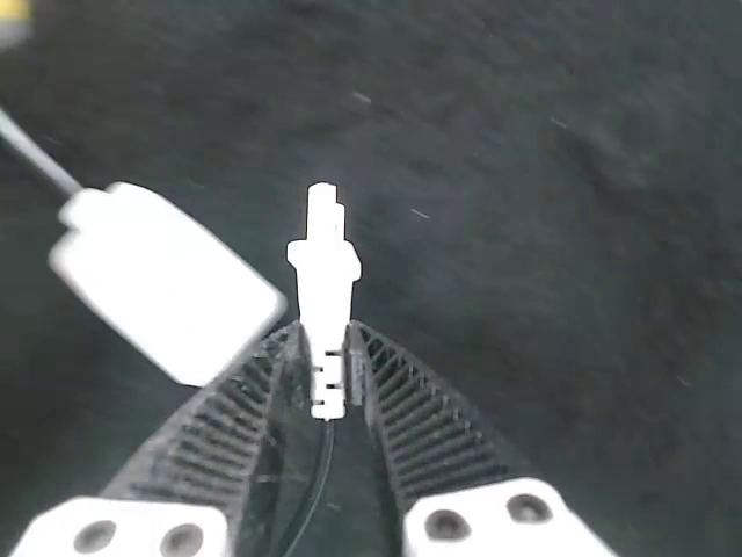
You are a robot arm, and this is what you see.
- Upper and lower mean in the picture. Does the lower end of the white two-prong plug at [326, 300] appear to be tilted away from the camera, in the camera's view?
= Yes
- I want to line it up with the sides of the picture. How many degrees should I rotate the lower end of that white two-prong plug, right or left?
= 0 degrees
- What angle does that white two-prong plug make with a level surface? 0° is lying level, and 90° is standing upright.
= 21 degrees
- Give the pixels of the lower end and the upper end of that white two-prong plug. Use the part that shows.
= [326, 420] and [326, 182]
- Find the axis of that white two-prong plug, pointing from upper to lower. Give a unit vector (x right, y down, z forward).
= x=-0.03, y=0.93, z=0.36
